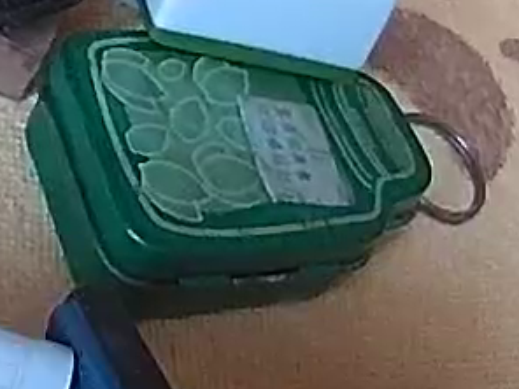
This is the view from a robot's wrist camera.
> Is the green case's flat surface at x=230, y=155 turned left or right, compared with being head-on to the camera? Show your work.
Normal (right, down, forward): [0.48, -0.58, -0.66]
Result: Right.
